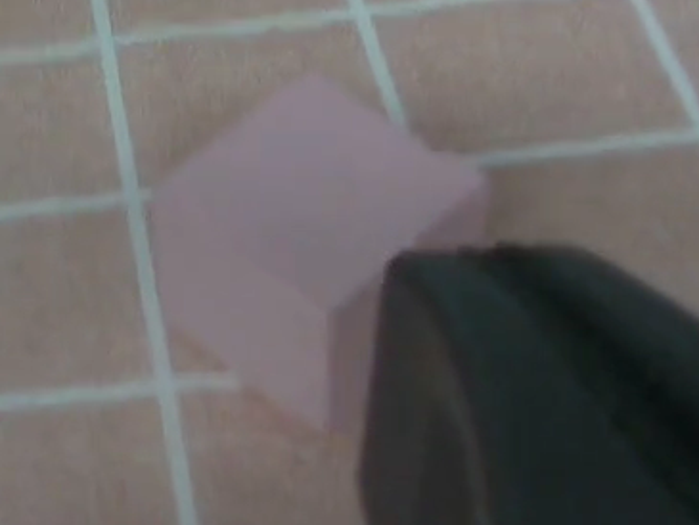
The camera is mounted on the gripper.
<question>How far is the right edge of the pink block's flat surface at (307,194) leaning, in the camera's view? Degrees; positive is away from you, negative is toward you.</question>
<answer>2</answer>
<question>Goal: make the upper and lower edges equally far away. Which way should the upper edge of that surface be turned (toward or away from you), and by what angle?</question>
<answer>Turn it toward me by 40 degrees</answer>
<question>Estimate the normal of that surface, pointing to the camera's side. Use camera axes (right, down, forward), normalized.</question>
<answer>(0.04, -0.62, -0.79)</answer>
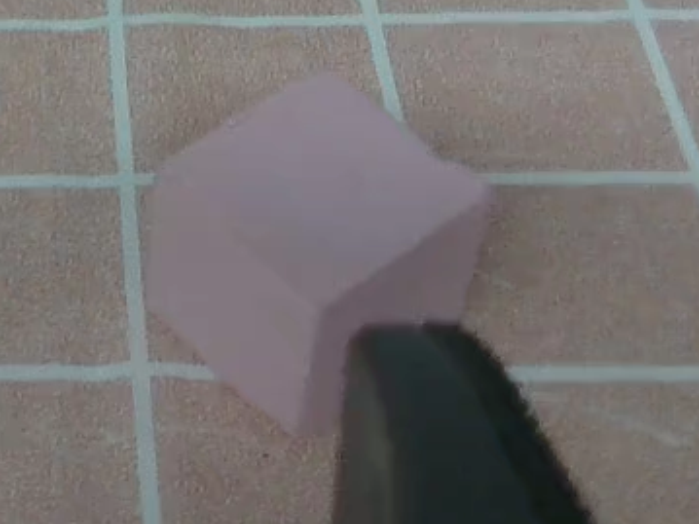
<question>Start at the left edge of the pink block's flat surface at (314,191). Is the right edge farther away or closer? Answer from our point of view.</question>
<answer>Farther away</answer>
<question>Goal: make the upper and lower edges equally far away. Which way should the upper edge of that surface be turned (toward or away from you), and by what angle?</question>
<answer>Turn it toward me by 41 degrees</answer>
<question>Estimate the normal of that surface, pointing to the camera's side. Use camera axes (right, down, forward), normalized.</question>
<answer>(0.14, -0.62, -0.77)</answer>
